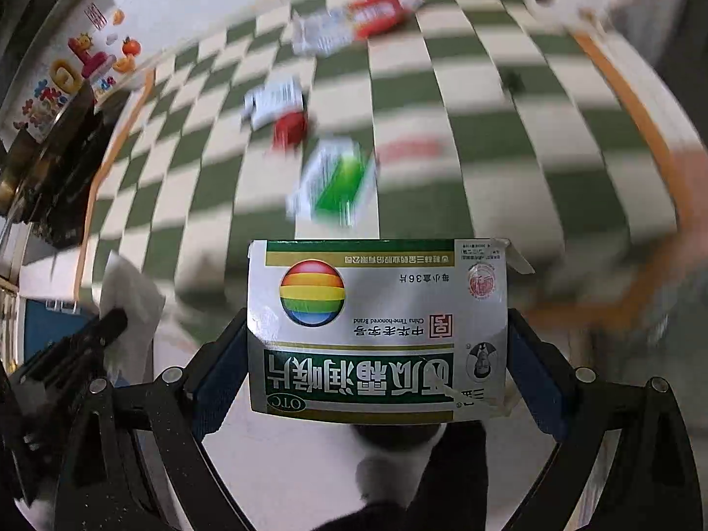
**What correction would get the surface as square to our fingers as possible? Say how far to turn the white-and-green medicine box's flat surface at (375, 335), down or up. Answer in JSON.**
{"turn": "down", "degrees": 27}

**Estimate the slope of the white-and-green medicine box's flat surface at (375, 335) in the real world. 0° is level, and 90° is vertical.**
15 degrees

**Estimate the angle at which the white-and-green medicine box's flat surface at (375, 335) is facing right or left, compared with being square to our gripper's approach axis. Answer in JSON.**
{"direction": "left", "degrees": 1}

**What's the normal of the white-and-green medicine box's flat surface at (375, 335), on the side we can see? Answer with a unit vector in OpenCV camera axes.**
x=-0.10, y=-0.10, z=-0.99

